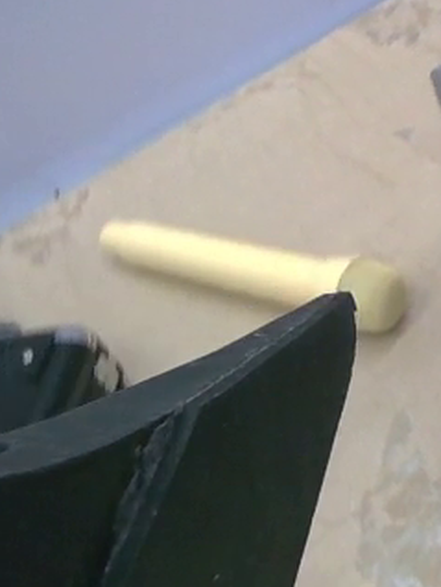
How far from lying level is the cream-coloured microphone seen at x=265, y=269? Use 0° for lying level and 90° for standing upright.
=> 6°
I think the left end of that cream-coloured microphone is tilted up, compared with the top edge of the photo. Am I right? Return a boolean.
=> True
